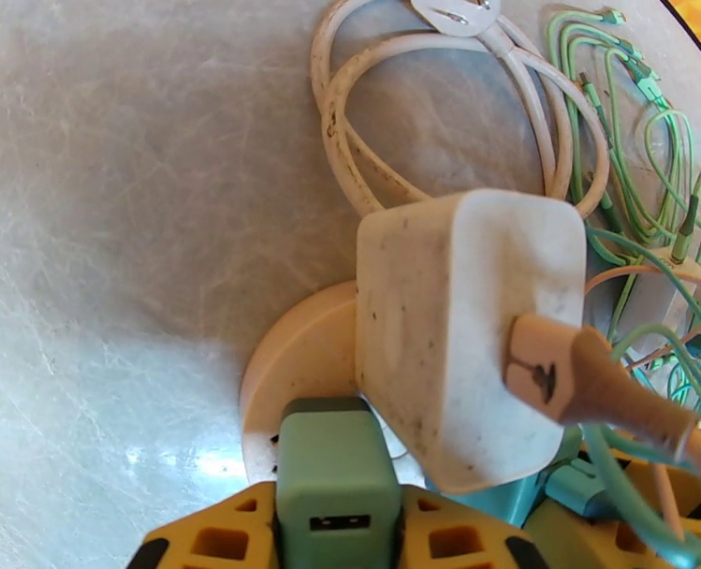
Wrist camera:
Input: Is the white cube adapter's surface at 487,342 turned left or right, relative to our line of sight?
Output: Right
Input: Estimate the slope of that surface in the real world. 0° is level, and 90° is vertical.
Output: 6 deg
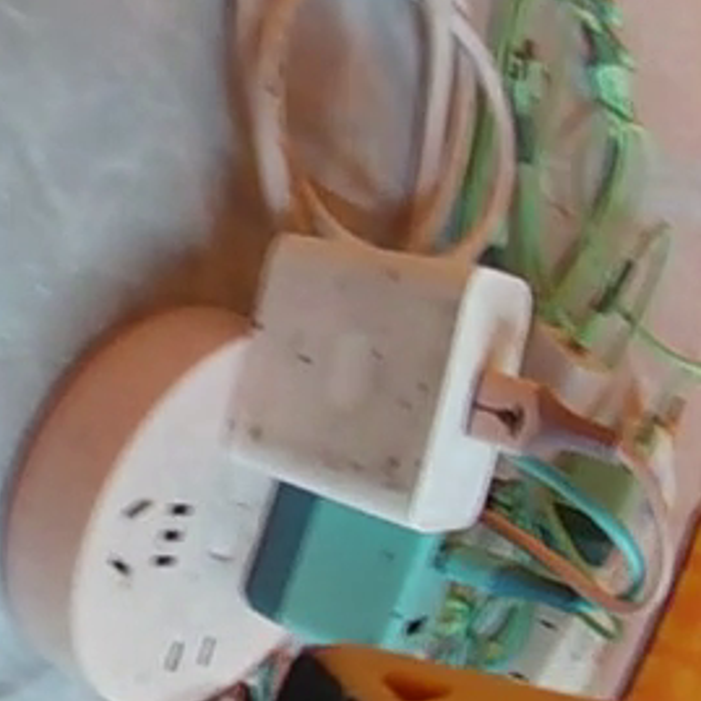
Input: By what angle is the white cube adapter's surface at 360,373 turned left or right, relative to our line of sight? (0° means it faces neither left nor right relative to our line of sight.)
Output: 35 deg left
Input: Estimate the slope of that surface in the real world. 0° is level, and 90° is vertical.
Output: 86 deg
